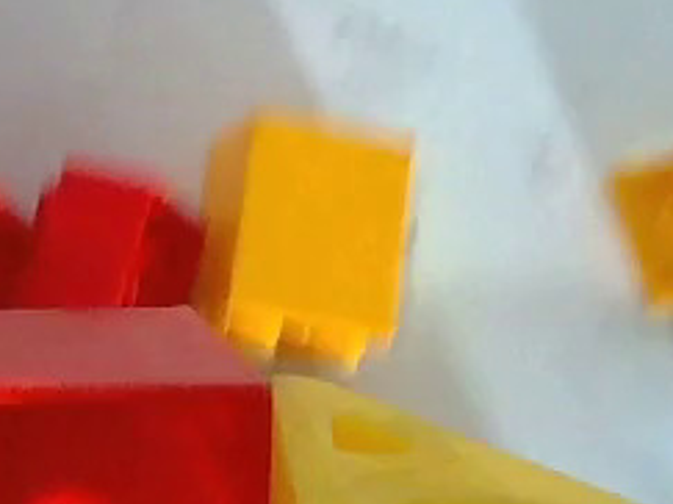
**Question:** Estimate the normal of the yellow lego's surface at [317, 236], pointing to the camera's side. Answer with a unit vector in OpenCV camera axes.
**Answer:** (0.35, -0.09, -0.93)

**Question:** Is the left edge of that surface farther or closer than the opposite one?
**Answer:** closer

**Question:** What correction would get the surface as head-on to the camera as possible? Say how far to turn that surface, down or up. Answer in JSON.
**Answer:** {"turn": "down", "degrees": 6}

